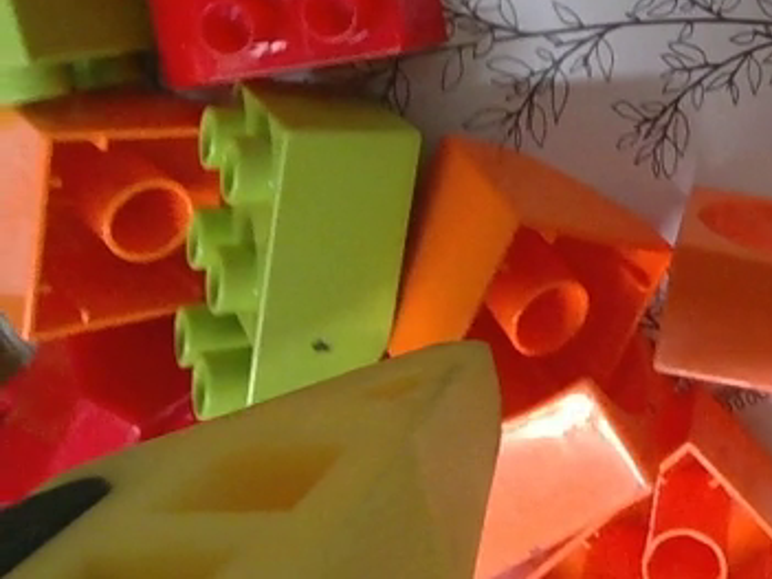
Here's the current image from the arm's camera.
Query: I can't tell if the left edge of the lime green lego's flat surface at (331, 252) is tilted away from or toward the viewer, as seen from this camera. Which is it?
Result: Toward.
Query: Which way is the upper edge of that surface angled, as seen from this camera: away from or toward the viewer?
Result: Toward.
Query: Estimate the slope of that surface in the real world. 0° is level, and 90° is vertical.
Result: 44 deg.
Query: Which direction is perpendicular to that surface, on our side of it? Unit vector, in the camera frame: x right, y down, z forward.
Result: [0.36, 0.43, -0.83]
